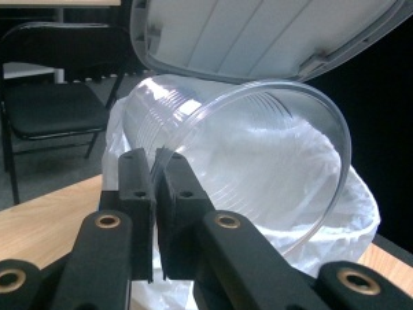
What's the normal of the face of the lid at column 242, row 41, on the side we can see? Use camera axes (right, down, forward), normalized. [-0.01, 0.94, -0.35]
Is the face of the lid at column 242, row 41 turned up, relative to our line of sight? No
